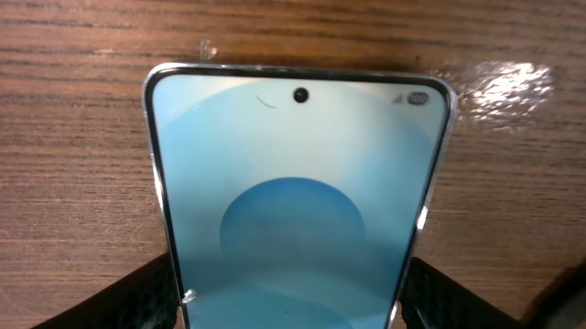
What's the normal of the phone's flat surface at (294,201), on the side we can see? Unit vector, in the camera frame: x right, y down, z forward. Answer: [0.04, 0.39, -0.92]
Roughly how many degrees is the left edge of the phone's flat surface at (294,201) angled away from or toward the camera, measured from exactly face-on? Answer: toward by 3°
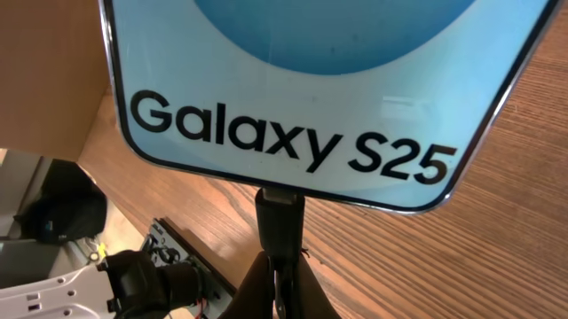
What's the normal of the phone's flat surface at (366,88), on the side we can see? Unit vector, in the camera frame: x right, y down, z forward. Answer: [-0.14, 0.46, -0.88]
